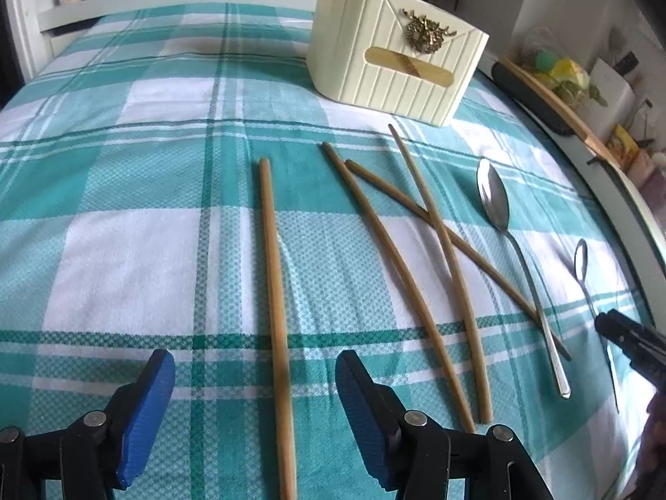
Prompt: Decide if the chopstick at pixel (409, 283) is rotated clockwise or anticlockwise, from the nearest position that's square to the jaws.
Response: Anticlockwise

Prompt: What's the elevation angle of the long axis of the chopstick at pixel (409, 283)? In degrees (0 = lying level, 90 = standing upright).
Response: 1°

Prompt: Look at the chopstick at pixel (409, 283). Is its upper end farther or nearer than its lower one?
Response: Farther

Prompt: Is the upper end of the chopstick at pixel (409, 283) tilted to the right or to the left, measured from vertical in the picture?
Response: Left

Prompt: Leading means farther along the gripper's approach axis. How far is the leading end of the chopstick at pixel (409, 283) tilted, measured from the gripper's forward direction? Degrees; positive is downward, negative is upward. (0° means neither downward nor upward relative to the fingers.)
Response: -44

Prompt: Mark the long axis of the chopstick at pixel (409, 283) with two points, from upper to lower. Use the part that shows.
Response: (323, 143) and (472, 433)

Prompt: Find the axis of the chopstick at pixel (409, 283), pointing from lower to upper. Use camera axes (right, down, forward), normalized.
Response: [-0.39, -0.79, 0.47]

